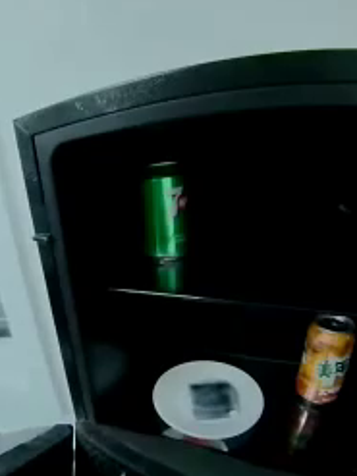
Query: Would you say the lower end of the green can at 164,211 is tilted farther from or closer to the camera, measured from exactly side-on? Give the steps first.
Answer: Ends: lower 165,259; upper 161,162
Axis, upper to lower (right, down, forward): x=0.01, y=0.97, z=0.26
Result: Farther
